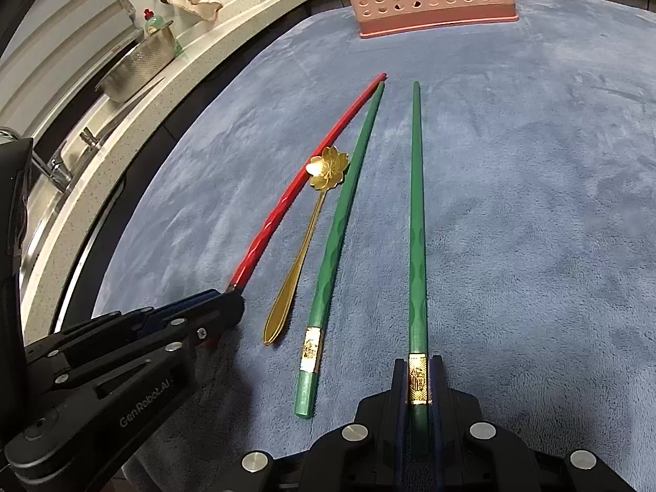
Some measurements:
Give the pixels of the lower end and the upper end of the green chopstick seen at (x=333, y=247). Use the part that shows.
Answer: (x=302, y=417) and (x=382, y=82)
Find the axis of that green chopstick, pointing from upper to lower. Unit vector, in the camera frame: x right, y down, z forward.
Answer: [-0.21, 0.84, -0.50]
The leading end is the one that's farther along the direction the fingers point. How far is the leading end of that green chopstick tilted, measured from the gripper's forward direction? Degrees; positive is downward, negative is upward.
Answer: -50
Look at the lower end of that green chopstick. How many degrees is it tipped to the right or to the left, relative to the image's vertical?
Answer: to the left by 13 degrees
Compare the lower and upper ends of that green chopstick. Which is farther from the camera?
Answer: the upper end
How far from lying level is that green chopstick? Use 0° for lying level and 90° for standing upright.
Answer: 1 degree
